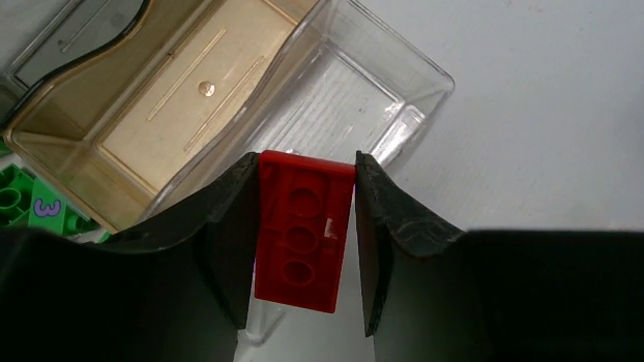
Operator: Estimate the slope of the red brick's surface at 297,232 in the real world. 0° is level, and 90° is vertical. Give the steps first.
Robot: Normal (right, down, forward): x=-0.03, y=0.35, z=-0.94
Up: x=0.03, y=0.01, z=-1.00
Result: 20°
